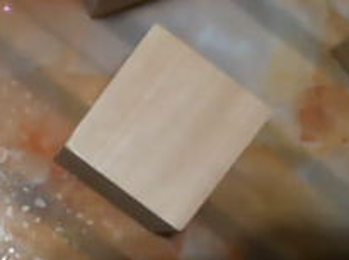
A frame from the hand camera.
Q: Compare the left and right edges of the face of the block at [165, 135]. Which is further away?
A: the right edge
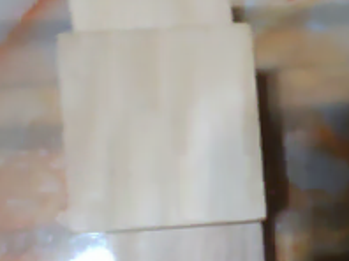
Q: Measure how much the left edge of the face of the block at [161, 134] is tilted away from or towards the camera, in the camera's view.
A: 4 degrees away from the camera
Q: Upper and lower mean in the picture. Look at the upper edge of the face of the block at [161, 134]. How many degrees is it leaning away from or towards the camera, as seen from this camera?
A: 7 degrees away from the camera
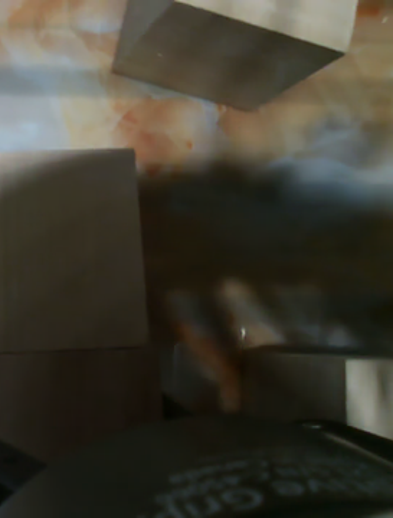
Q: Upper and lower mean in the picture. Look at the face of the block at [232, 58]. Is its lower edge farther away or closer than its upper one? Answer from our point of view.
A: farther away
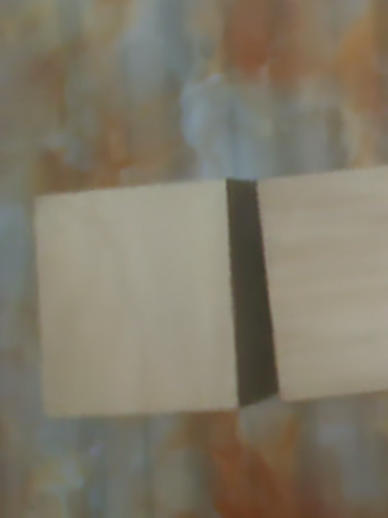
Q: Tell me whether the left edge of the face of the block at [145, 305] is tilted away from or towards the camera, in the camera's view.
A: away from the camera
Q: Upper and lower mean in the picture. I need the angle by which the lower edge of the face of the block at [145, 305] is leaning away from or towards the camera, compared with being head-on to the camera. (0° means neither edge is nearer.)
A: 3 degrees away from the camera
